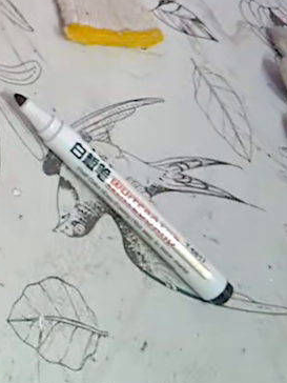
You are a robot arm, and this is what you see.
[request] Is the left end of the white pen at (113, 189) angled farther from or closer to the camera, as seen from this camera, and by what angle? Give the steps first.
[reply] Ends: left (15, 94); right (228, 300)
Axis, right to left (right, down, forward): (-0.67, -0.64, -0.38)
Result: closer to the camera by 21 degrees
